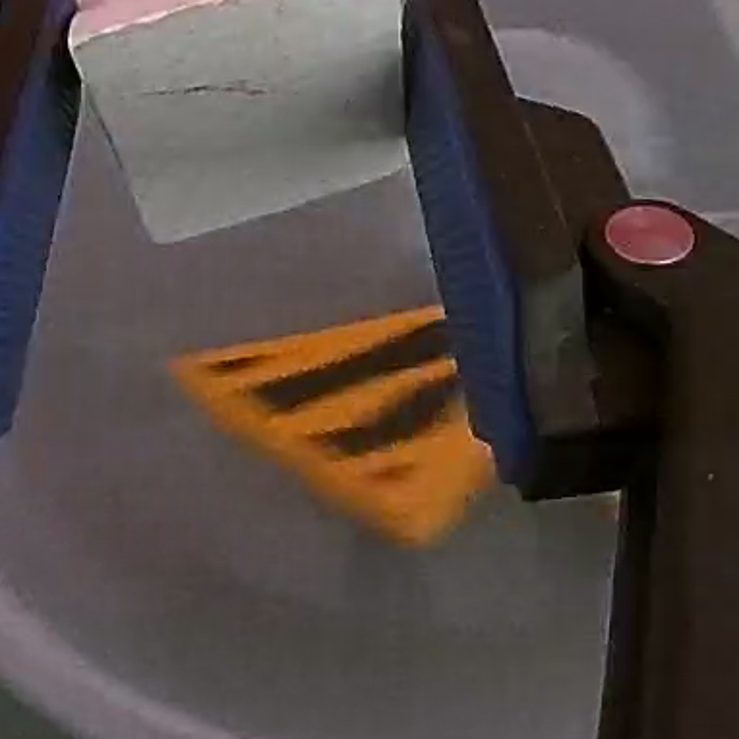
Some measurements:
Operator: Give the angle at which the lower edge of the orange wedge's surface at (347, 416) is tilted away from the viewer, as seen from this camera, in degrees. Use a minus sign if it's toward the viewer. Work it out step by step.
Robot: Normal (right, down, forward): [-0.17, -0.34, -0.93]
Result: -18
